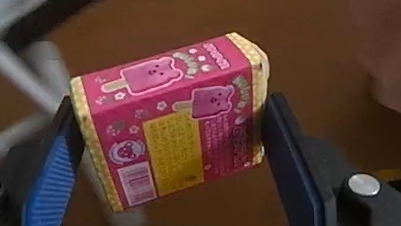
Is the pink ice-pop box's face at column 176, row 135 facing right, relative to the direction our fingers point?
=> yes
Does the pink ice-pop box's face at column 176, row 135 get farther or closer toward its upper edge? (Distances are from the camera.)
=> closer
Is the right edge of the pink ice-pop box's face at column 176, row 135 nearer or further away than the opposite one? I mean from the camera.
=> further away
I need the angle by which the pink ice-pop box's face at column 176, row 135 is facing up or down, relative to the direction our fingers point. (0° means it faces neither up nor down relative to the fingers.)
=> 3° down
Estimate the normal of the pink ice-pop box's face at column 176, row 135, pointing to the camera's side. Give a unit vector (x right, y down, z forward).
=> [0.31, 0.52, -0.79]
